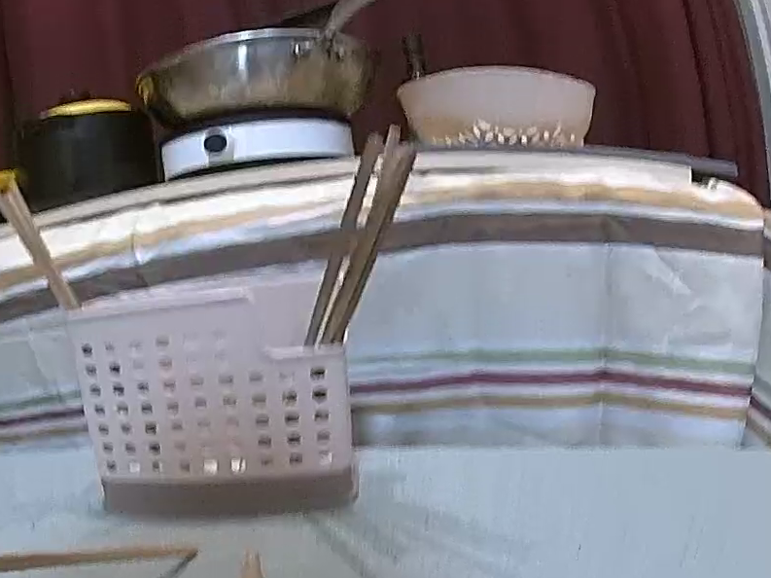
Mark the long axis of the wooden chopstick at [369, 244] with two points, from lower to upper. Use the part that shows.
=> [329, 345] and [407, 142]
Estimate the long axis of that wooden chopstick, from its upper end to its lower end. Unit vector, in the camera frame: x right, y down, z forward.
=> (-0.35, 0.80, 0.49)
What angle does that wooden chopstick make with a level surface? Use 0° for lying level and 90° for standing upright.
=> 55°.
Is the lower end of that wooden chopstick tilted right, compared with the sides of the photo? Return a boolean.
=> False
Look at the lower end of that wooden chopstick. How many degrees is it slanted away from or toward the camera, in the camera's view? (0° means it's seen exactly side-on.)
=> 27° away.
